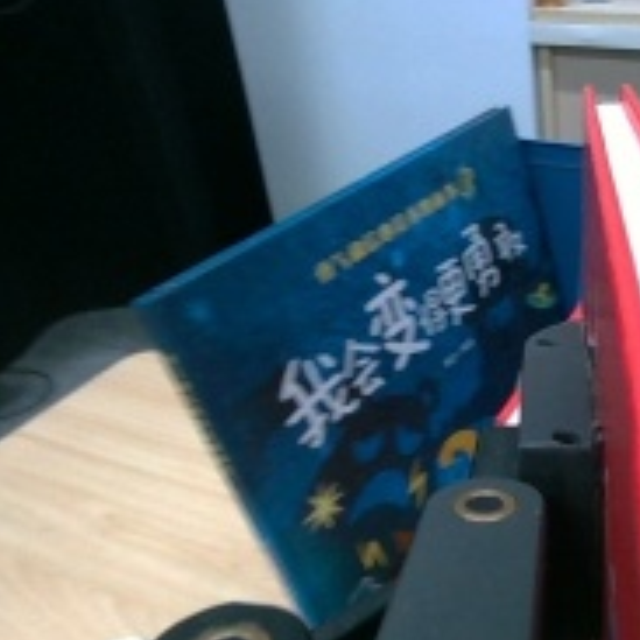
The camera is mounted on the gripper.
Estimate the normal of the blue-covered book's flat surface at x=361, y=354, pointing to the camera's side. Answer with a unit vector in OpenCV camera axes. x=0.67, y=0.02, z=-0.74
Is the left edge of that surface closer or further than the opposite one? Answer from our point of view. closer
